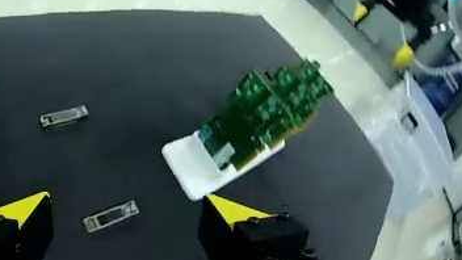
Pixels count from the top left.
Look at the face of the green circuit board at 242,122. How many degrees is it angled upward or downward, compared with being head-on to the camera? Downward by 17 deg.
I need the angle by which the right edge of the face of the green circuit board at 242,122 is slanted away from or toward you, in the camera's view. Toward me by 35 deg.
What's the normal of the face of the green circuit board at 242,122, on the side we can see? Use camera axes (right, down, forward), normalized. x=-0.59, y=0.26, z=-0.77
